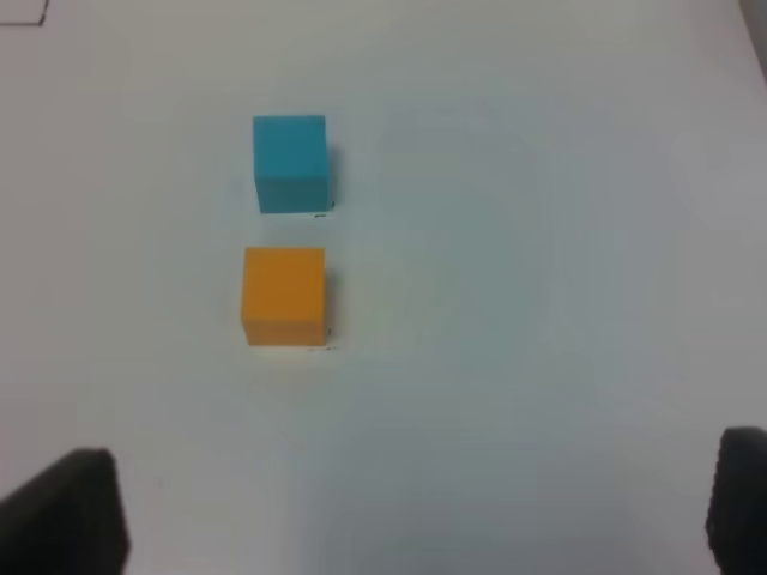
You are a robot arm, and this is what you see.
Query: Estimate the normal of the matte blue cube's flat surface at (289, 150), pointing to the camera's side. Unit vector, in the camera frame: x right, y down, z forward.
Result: (0.09, -0.43, -0.90)
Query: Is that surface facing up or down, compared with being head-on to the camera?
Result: up
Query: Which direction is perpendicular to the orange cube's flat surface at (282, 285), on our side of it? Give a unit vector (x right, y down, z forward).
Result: (0.06, -0.41, -0.91)
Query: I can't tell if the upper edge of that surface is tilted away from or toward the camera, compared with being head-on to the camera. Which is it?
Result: away from the camera
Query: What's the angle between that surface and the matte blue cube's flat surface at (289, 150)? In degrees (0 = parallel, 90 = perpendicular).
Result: 2°
